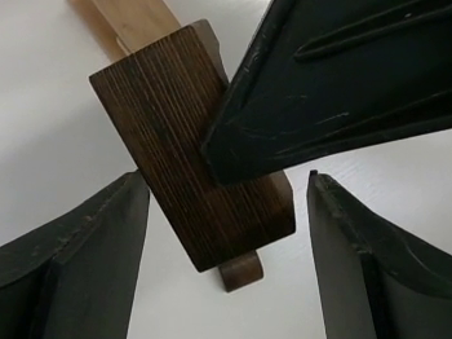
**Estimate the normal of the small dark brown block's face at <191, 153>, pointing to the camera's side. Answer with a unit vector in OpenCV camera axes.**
[-0.06, 0.30, -0.95]

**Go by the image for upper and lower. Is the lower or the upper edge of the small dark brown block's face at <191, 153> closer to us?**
Upper

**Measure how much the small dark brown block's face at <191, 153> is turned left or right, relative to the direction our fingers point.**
Left by 1°

